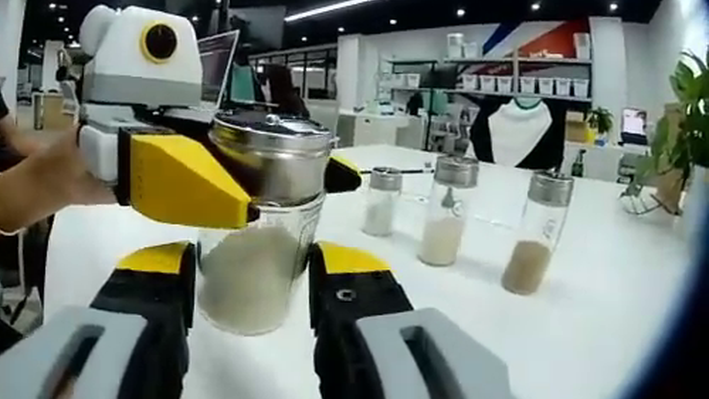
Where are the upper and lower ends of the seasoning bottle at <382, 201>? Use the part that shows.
<387, 167> and <376, 235>
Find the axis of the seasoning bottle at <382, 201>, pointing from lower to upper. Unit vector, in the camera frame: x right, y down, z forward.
(0.13, -0.95, -0.27)
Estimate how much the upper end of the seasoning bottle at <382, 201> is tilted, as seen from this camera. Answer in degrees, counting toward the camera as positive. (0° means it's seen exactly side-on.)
16
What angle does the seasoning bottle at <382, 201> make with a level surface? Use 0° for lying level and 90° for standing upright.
87 degrees
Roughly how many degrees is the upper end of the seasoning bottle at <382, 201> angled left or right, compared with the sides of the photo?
10 degrees right
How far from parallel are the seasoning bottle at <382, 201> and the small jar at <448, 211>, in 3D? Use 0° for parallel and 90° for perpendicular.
3 degrees
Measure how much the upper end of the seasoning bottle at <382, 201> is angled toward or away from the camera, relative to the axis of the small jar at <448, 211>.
3 degrees away from the camera
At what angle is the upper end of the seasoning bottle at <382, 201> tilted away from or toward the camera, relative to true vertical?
3 degrees away from the camera
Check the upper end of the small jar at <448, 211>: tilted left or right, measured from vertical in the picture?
right
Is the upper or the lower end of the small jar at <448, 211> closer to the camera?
the upper end
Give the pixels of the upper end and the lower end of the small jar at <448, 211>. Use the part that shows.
<458, 156> and <432, 265>
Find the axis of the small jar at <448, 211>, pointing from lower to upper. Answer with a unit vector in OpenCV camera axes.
(0.12, -0.94, -0.33)
